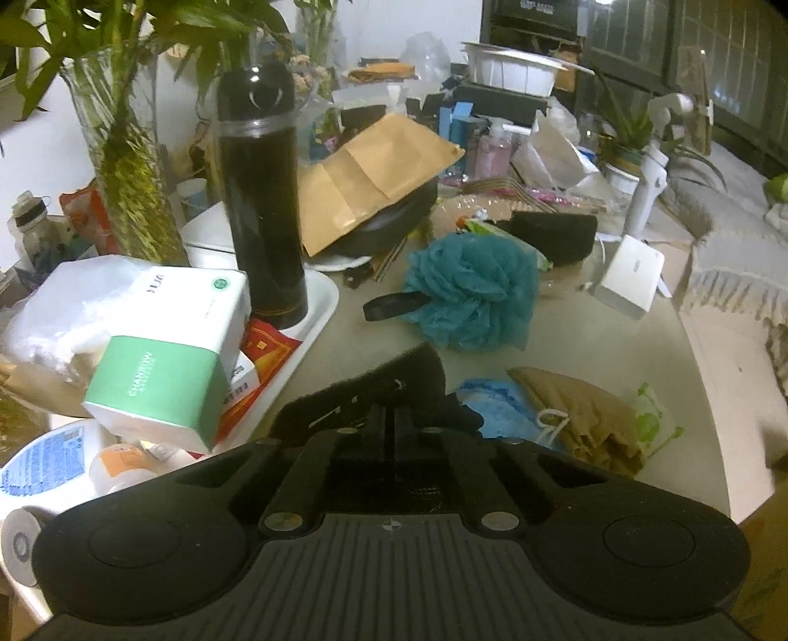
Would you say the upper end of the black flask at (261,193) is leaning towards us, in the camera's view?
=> Yes
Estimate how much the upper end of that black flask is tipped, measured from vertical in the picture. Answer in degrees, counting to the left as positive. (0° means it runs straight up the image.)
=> 6
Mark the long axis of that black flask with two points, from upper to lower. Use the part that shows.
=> (252,58) and (282,329)
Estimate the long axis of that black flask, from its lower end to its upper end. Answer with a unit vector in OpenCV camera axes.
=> x=0.05, y=-0.76, z=-0.64
